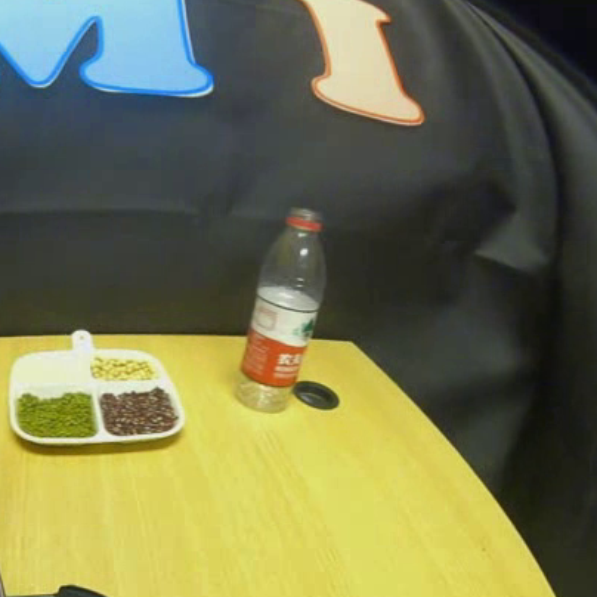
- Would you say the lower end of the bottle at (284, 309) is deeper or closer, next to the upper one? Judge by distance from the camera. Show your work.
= Ends: lower (257, 409); upper (303, 209)
Axis, upper to lower (right, down, forward): (-0.23, 0.96, 0.12)
Result: Deeper.
